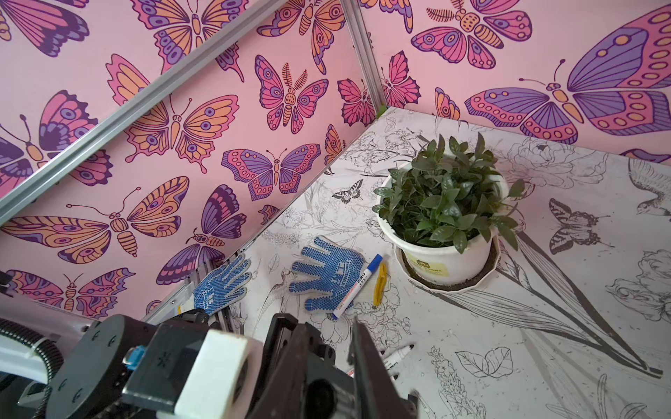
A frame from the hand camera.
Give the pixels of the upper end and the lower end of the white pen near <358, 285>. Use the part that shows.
<380, 255> and <334, 316>
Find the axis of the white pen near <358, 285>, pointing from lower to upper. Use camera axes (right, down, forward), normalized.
[0.65, -0.73, 0.20]
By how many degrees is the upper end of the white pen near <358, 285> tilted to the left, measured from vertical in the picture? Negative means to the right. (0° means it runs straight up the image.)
-37
